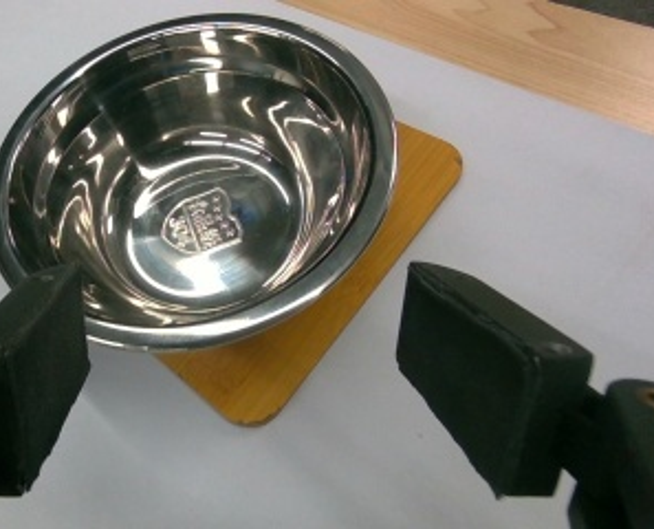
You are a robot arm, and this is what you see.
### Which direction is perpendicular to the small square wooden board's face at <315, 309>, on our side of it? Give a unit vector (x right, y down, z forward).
x=0.04, y=-0.45, z=-0.89

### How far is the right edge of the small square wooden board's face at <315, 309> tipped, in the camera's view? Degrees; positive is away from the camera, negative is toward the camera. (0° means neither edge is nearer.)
1

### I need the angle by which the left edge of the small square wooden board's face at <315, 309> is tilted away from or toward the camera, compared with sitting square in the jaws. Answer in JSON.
{"direction": "away", "degrees": 11}

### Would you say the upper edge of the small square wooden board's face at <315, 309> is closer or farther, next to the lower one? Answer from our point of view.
farther

